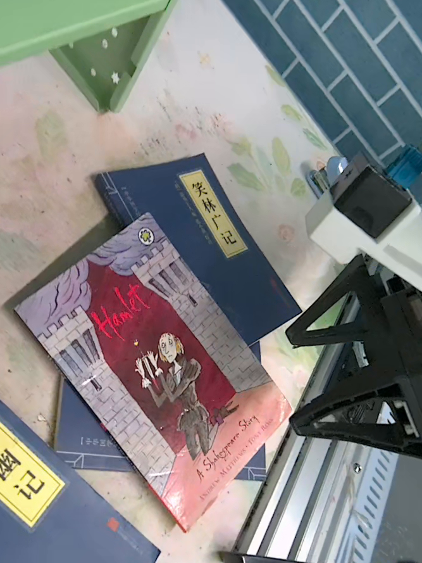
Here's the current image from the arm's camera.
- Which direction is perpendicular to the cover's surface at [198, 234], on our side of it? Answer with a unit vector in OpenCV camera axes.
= [0.49, -0.48, -0.73]
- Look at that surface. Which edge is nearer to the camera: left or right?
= Left.
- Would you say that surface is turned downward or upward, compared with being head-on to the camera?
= Up.
